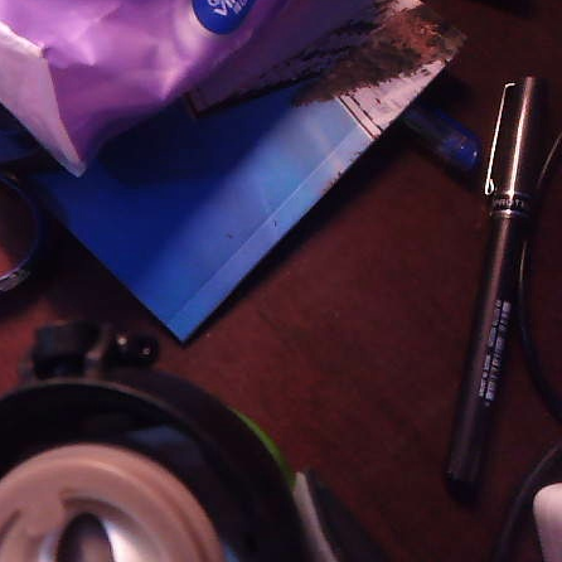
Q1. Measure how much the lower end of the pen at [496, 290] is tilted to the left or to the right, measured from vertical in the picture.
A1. to the left by 9°

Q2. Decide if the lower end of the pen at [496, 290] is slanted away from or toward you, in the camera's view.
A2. toward me

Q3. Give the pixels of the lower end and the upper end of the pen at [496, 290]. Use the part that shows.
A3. [461, 499] and [529, 77]

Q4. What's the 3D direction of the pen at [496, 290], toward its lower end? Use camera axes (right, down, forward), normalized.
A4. (-0.24, 0.94, -0.26)

